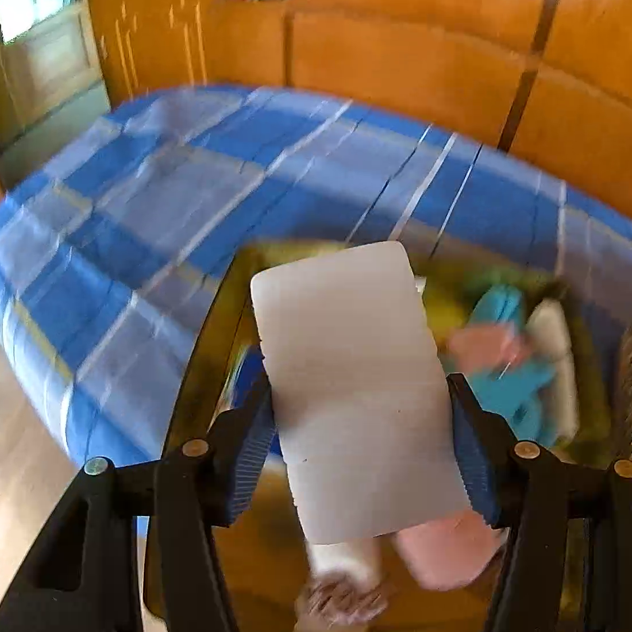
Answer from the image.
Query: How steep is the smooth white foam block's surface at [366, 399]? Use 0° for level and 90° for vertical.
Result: 17°.
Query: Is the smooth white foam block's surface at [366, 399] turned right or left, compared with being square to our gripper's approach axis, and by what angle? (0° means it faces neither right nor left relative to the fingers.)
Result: Left by 3°.
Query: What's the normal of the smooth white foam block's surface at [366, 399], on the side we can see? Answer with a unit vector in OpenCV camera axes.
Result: x=-0.15, y=-0.26, z=-0.95
